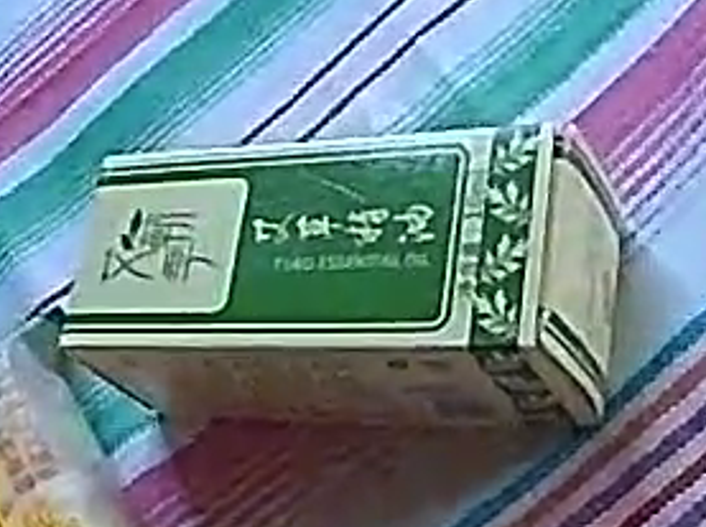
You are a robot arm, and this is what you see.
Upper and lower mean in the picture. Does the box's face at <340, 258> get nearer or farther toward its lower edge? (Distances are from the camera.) nearer
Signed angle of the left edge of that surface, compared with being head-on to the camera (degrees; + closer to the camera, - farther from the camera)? -26
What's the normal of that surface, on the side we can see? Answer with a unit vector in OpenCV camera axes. [-0.40, -0.39, -0.83]
